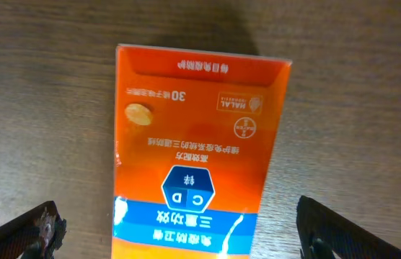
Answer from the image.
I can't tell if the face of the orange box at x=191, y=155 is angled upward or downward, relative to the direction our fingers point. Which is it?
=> upward
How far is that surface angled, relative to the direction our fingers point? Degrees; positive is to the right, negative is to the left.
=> -4
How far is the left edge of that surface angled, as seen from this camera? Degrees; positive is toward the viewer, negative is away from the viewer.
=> 1
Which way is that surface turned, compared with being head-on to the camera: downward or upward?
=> downward
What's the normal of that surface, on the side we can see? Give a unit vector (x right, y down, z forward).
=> x=0.06, y=0.21, z=-0.98
